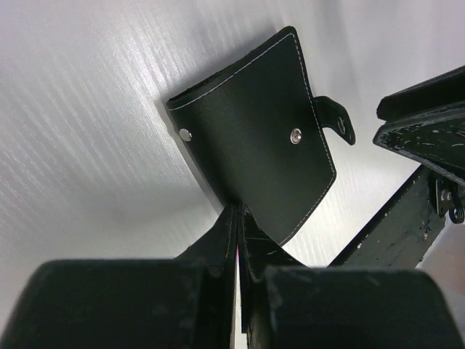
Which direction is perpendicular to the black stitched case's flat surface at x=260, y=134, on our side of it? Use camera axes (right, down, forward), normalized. x=0.55, y=0.24, z=-0.80
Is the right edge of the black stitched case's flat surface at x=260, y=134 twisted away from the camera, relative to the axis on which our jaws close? Yes.
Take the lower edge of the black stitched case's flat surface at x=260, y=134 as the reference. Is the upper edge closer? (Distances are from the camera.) Yes.
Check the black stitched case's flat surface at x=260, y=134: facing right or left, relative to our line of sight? Right.
